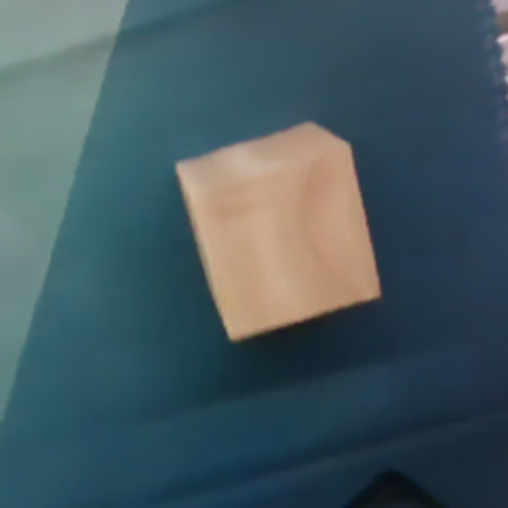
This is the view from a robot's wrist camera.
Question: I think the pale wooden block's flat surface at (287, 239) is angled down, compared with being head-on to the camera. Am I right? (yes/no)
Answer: Yes

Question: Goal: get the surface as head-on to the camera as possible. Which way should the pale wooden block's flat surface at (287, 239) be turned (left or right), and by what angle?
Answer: Turn it 11 degrees left

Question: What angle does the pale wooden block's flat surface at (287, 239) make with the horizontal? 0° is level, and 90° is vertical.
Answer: 1 degree

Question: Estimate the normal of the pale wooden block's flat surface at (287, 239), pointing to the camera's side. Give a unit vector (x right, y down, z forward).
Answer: (0.15, 0.24, -0.96)

